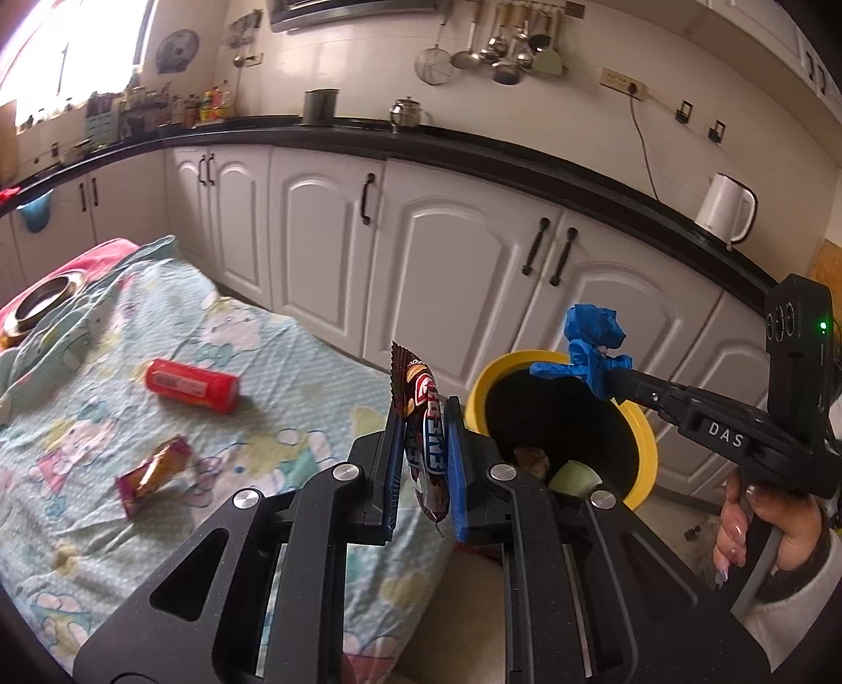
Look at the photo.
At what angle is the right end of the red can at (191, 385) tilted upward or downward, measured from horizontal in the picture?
downward by 17 degrees
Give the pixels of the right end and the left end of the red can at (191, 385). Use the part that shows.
(238, 399) and (144, 370)
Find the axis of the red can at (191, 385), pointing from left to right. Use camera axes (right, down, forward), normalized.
x=0.96, y=0.19, z=0.19
